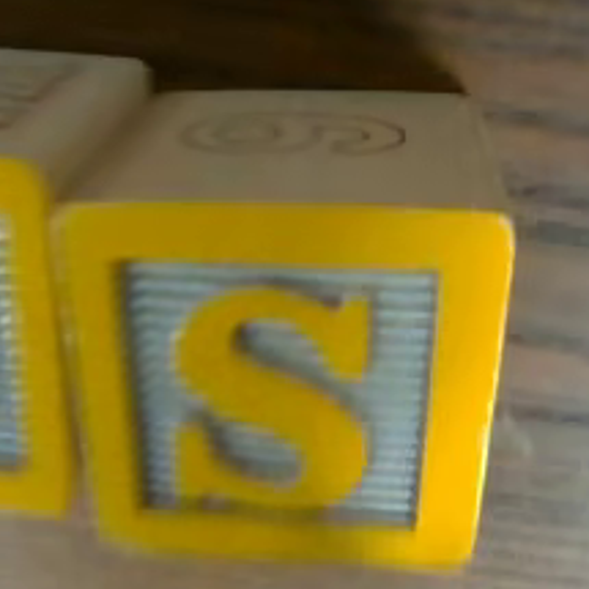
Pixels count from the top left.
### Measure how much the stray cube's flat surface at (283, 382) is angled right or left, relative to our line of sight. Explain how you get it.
Normal (right, down, forward): (-0.08, 0.43, -0.90)
Result: left by 6 deg

